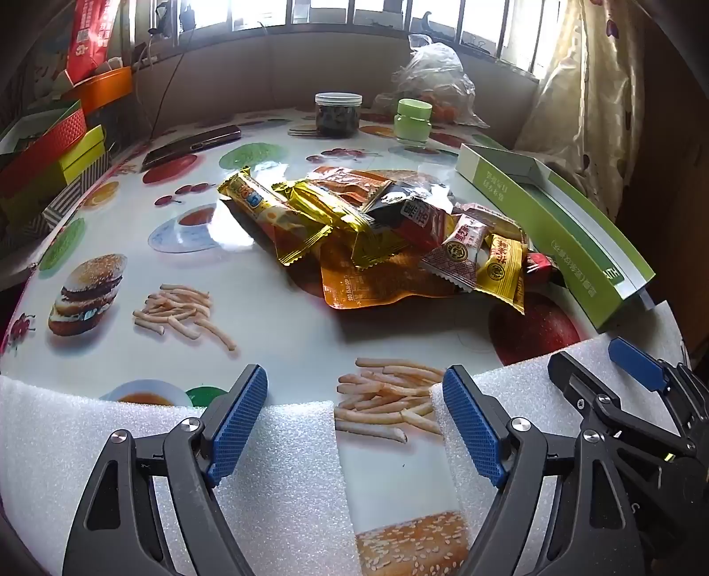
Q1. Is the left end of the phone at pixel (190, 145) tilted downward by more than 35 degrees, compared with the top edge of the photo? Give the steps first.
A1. Ends: left (142, 163); right (240, 131)
Result: No.

